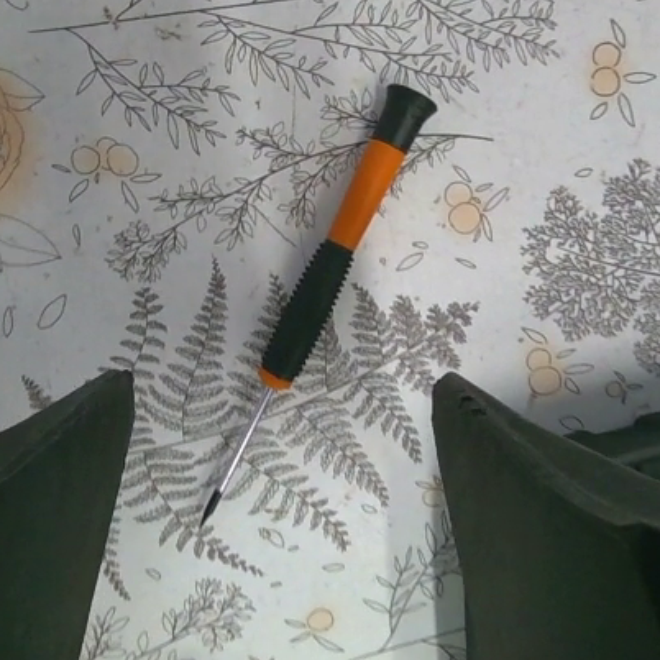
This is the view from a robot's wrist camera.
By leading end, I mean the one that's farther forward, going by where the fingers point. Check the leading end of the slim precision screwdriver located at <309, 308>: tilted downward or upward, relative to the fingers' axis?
upward
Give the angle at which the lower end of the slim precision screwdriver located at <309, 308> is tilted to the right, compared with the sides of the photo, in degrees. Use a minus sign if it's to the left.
-26
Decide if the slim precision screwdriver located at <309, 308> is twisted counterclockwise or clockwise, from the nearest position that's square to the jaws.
clockwise
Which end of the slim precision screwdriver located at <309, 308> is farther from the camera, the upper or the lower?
the lower end
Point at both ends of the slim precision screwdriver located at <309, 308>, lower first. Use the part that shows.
<203, 526> and <415, 90>
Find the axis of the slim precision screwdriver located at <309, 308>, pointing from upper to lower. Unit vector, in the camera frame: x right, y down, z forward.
x=-0.44, y=0.89, z=0.16
